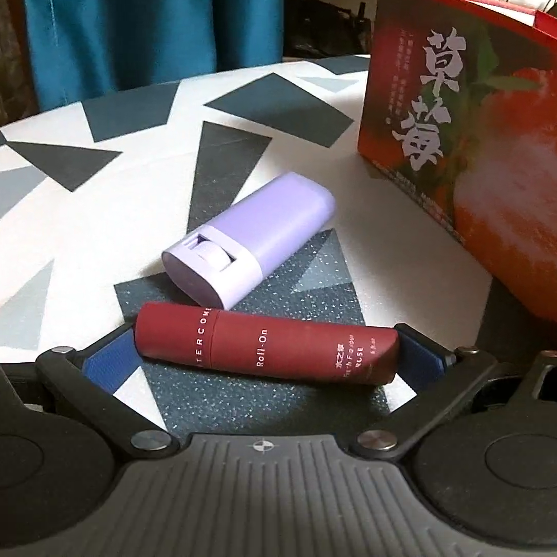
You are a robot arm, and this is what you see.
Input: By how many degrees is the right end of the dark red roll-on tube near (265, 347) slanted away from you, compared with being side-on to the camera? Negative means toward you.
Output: -4
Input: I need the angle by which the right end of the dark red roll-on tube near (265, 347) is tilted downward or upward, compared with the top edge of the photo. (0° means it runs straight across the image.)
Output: down by 7°
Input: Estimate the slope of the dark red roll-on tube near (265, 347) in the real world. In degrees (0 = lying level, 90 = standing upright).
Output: 1°
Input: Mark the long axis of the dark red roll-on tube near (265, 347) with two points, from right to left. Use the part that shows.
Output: (397, 360) and (135, 326)
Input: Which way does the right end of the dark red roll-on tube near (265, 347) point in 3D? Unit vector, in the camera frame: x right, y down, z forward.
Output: [0.99, 0.12, -0.05]
